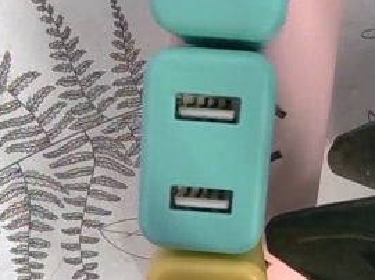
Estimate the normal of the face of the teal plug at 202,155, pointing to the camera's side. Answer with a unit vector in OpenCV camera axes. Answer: (-0.09, 0.14, -0.99)
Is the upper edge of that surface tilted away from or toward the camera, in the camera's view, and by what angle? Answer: 10 deg toward
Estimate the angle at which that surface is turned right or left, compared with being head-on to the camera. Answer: 4 deg left
